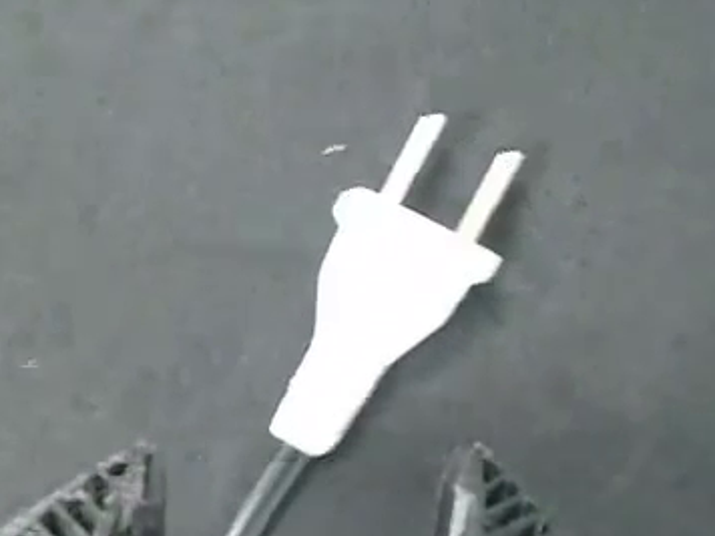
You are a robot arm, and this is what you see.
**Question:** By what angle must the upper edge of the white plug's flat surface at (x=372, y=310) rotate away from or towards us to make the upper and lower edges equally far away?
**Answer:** turn it 3° towards us

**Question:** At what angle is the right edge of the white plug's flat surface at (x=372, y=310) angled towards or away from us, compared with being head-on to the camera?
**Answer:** 1° towards us

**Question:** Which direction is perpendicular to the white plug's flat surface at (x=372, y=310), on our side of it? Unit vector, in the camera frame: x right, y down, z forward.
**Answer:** [-0.04, -0.09, -1.00]

